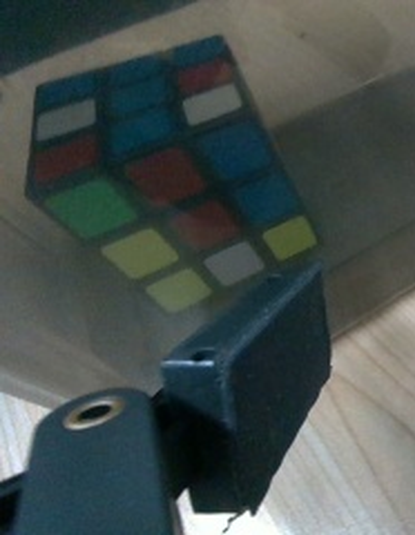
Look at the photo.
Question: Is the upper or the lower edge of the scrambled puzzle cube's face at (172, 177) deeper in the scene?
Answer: lower

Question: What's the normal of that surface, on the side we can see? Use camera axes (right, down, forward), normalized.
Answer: [0.24, 0.62, -0.75]

